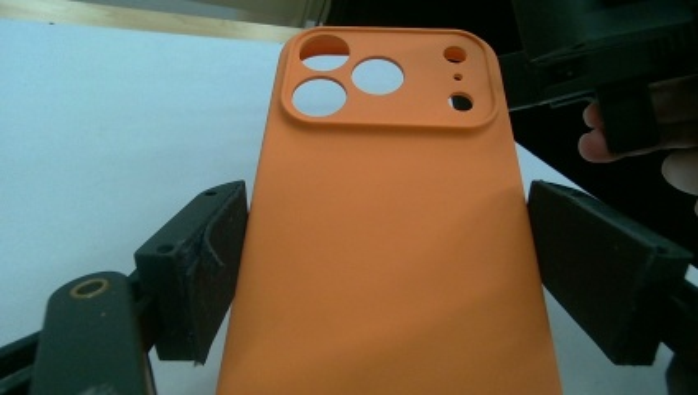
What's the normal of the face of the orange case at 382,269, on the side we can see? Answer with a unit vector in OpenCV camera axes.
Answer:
(-0.02, -0.38, -0.93)
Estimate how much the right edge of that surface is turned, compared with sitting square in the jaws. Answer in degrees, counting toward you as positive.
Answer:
1
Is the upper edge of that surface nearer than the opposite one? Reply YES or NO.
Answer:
NO
